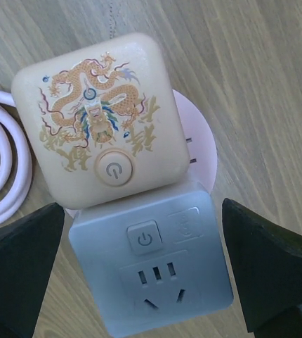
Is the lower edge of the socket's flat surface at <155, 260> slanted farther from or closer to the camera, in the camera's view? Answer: Farther from the camera
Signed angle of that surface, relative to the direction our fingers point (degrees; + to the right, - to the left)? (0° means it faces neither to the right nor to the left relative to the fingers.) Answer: 4
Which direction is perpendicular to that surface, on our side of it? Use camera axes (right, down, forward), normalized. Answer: x=0.05, y=0.25, z=-0.97
